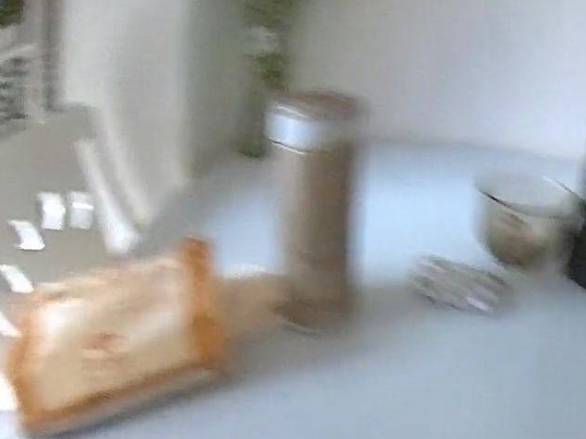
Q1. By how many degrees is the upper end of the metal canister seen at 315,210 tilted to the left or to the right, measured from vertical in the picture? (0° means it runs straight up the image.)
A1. left by 2 degrees

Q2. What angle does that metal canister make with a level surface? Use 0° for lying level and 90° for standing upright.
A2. 87 degrees

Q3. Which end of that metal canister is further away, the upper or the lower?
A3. lower

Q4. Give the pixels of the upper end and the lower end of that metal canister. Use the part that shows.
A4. 314,92 and 324,328

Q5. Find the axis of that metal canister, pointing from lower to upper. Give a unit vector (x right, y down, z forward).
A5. (-0.11, -0.91, -0.41)

